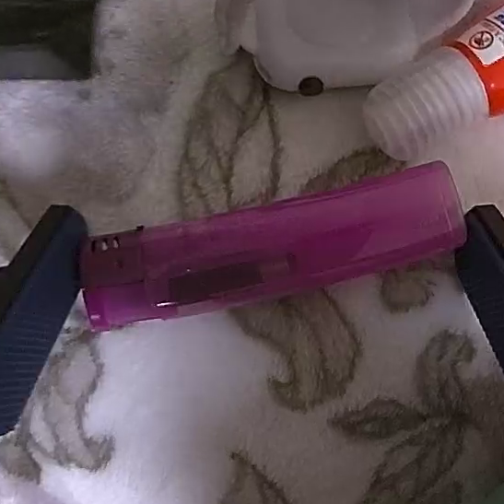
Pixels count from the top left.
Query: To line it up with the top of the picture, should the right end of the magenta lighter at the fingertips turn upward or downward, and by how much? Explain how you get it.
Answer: Ends: right column 459, row 198; left column 81, row 289
Result: turn it down by 14°
